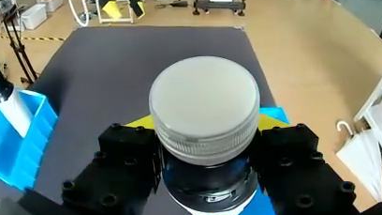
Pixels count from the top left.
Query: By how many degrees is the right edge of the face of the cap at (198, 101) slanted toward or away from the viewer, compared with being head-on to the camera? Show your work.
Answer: Normal (right, down, forward): [-0.14, -0.53, -0.83]
Result: 8 degrees toward
